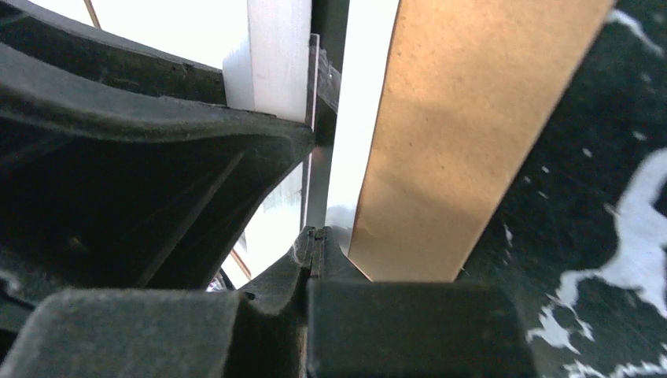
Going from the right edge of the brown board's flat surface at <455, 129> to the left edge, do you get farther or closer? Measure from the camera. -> farther
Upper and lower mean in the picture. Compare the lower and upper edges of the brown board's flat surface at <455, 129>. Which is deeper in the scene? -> lower
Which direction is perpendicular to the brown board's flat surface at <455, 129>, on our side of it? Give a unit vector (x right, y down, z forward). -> x=-0.70, y=0.44, z=-0.56
